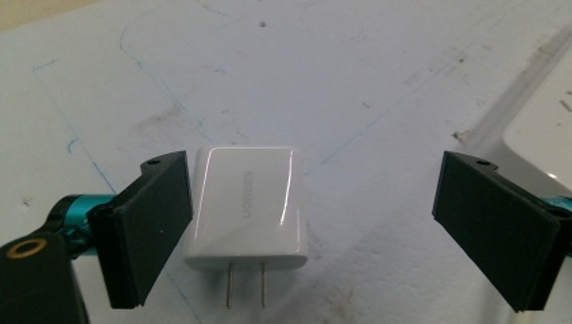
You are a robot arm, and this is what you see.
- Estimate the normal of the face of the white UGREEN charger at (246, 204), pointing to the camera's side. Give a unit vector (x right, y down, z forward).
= x=0.05, y=-0.56, z=-0.83
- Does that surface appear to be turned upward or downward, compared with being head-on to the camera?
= Upward.
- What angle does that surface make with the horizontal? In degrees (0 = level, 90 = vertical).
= 2°.
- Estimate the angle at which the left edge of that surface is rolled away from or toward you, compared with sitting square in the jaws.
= Toward me by 3°.
